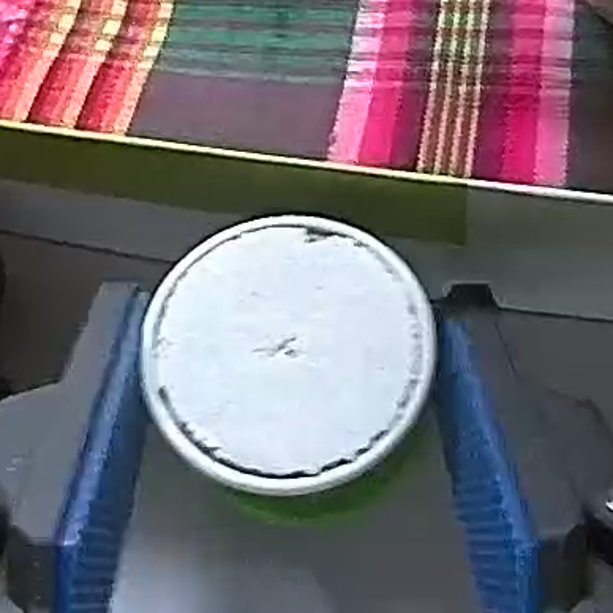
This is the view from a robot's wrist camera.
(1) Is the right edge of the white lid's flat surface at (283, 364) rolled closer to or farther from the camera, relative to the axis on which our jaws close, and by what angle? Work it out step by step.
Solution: Normal (right, down, forward): (-0.12, -0.35, -0.93)
Line between the fingertips: (1.00, 0.00, 0.03)
Result: closer by 8 degrees
